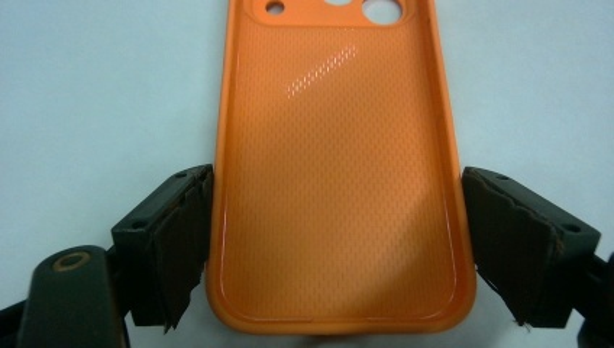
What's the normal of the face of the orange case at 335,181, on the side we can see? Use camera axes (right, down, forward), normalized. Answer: x=-0.03, y=-0.28, z=-0.96
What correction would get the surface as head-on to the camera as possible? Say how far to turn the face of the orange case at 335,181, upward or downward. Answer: turn it downward by 15 degrees
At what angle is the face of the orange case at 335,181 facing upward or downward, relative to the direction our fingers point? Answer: upward by 34 degrees
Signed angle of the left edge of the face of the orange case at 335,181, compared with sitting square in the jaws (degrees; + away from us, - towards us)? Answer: 2
